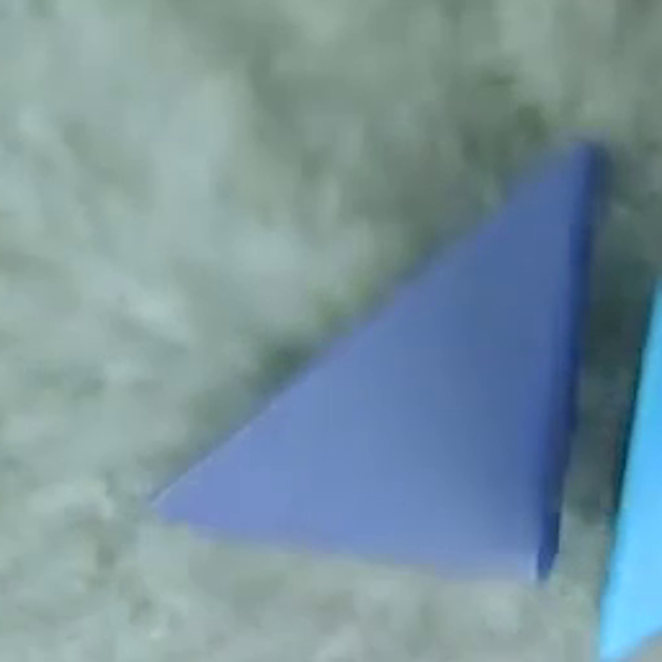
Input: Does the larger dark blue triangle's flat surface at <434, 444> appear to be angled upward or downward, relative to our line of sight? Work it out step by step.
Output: Normal (right, down, forward): x=-0.31, y=0.18, z=-0.93
Result: Downward
